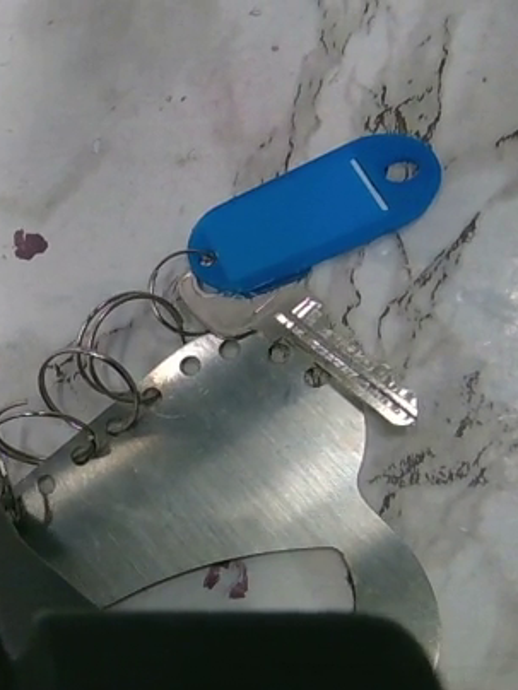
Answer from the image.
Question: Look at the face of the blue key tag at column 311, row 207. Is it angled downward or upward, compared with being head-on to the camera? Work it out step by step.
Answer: Normal (right, down, forward): (-0.02, -0.38, -0.93)
Result: Up.

